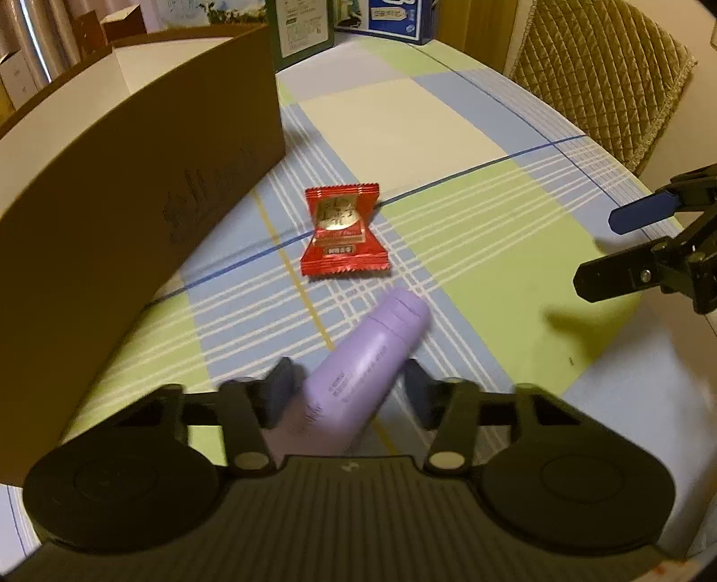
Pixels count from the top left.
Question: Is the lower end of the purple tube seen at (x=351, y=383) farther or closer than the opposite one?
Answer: closer

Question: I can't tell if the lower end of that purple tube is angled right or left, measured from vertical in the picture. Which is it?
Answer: left

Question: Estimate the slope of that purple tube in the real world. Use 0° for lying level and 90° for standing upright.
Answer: 2 deg

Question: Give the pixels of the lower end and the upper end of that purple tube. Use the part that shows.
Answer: (x=282, y=466) and (x=417, y=296)

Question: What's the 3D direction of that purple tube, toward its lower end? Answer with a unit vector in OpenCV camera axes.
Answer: x=-0.60, y=0.71, z=-0.37

